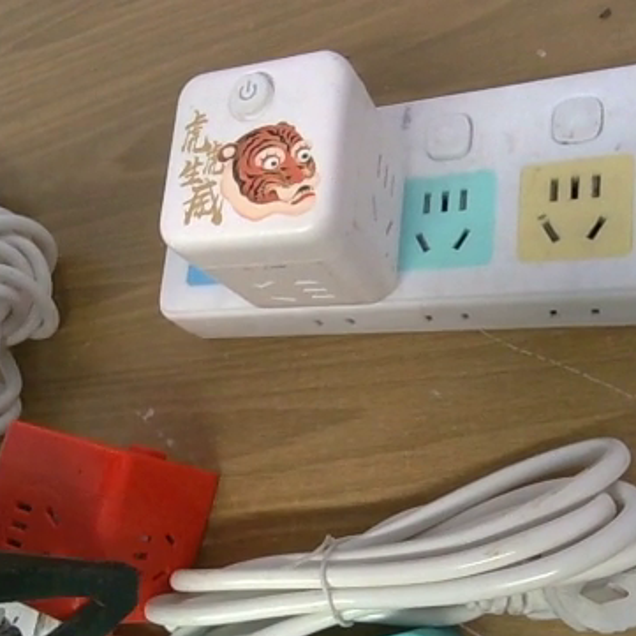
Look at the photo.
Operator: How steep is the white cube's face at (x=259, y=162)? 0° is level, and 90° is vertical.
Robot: 2 degrees
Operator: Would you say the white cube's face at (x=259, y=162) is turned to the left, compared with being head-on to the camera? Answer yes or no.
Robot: yes
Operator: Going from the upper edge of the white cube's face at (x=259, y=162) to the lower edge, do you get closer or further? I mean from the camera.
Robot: closer
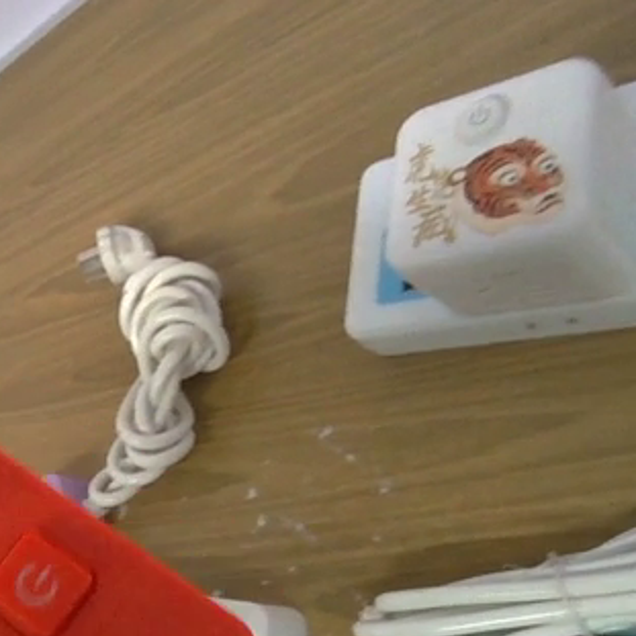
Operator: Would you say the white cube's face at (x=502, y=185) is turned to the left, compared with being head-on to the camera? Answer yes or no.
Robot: yes
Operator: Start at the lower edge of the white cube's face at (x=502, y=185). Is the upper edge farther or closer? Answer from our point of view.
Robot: farther
